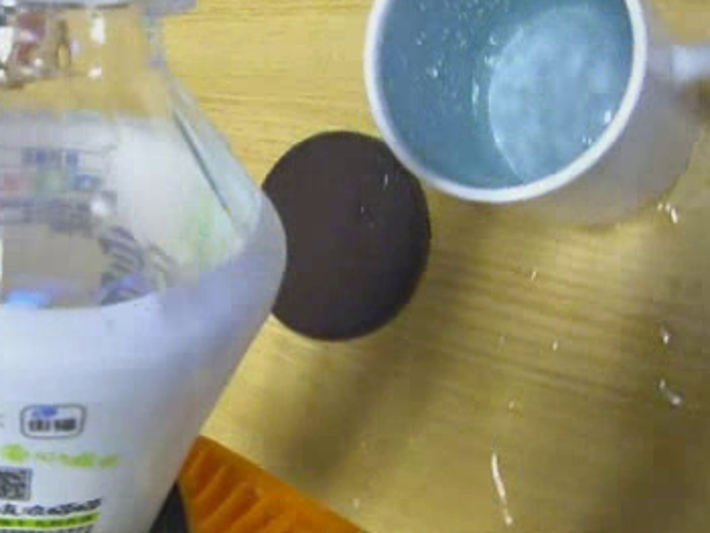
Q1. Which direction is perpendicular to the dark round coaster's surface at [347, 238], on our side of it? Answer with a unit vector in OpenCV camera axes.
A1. [-0.51, 0.02, -0.86]

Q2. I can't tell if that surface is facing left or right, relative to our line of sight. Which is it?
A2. Left

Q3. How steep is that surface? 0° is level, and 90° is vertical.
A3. 1°

